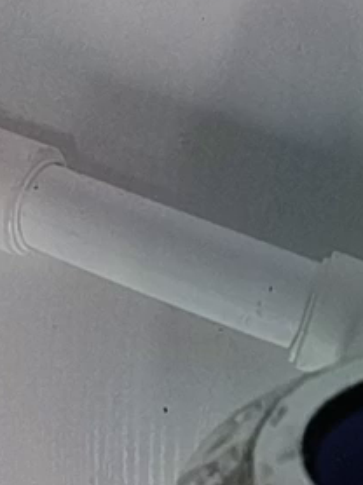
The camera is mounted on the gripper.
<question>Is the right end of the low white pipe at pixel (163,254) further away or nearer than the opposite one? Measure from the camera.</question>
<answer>Nearer</answer>
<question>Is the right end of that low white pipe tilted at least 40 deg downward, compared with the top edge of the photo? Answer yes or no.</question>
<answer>No</answer>
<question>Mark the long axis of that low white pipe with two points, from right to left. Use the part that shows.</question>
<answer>(305,307) and (22,198)</answer>
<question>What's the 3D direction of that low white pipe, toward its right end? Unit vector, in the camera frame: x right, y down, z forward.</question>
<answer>[0.91, 0.34, -0.24]</answer>
